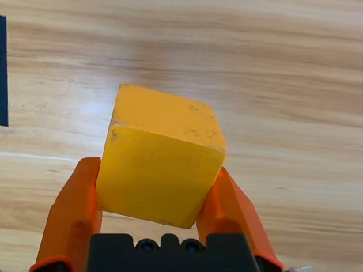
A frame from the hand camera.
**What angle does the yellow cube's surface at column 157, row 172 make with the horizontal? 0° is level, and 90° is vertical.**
12°

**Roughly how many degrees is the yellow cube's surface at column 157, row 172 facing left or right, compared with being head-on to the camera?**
1° right

